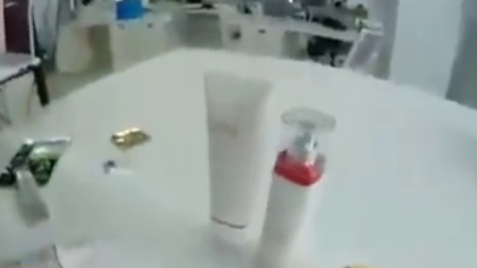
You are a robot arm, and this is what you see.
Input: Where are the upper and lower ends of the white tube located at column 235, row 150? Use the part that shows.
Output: column 238, row 73 and column 230, row 227
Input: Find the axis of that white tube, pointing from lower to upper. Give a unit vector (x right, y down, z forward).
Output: x=0.05, y=-0.90, z=-0.42
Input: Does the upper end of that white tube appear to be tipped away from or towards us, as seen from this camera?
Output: towards us
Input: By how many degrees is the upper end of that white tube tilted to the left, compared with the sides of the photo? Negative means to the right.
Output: -3
